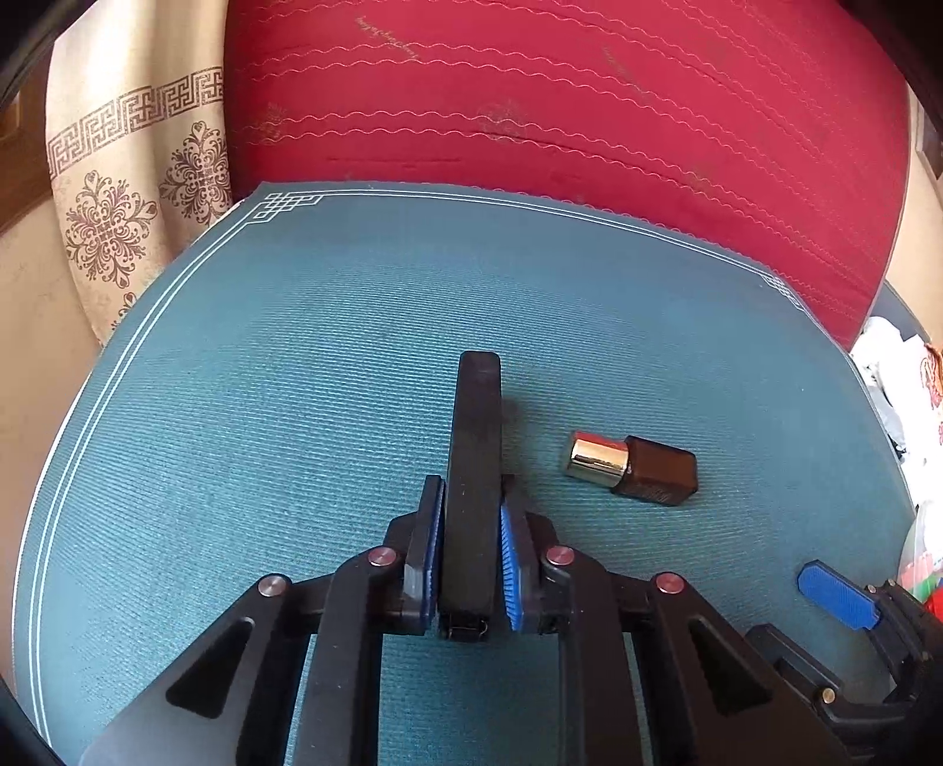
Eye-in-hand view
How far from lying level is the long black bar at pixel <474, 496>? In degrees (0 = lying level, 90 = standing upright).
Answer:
0 degrees
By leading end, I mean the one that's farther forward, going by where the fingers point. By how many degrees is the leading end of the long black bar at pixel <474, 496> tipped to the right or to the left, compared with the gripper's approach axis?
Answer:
right by 4 degrees
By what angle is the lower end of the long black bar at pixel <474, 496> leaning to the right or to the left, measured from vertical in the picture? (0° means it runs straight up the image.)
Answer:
left by 2 degrees
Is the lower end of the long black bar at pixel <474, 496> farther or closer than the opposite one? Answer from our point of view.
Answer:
closer
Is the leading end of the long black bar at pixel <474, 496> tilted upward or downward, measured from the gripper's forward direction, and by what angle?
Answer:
up by 34 degrees
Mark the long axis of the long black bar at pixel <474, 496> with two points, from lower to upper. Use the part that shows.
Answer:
<468, 640> and <479, 351>
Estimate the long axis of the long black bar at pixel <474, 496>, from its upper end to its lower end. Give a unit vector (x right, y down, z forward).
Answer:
[-0.04, 0.74, -0.67]
